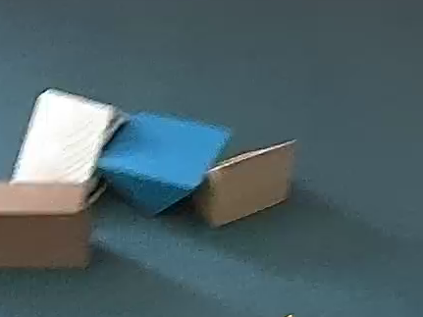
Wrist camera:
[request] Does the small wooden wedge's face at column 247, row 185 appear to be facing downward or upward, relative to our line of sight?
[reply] Down.
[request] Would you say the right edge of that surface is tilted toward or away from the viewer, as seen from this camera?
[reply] Away.
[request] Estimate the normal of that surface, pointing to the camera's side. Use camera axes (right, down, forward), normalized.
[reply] [0.52, 0.50, -0.69]
